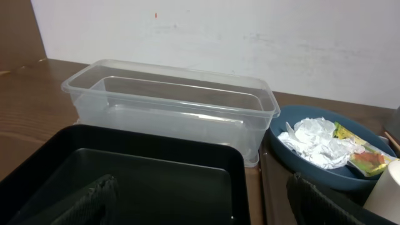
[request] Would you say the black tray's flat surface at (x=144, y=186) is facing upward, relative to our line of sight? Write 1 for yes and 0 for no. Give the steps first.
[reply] Normal (right, down, forward): [0.11, -0.84, -0.53]
Result: 1
